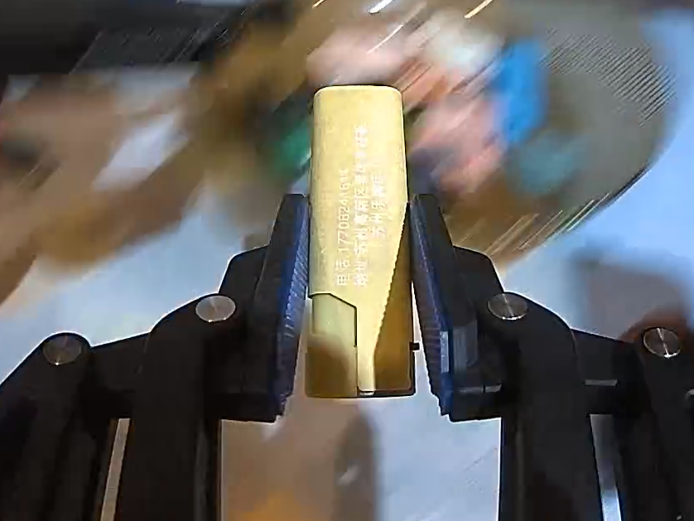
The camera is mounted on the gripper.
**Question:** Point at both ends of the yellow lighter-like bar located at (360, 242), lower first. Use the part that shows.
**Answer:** (362, 398) and (358, 85)

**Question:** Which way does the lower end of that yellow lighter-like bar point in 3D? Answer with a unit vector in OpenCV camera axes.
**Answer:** (0.00, 0.97, -0.24)

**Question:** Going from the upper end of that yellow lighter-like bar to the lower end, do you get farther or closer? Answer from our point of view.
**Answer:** Closer

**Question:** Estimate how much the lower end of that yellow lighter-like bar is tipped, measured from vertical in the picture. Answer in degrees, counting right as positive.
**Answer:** 1

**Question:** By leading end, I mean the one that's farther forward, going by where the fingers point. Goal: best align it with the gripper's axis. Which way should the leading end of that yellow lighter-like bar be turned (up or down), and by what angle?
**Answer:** Turn it down by 41 degrees

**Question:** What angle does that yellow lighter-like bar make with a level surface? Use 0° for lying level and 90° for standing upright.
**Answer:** 13 degrees

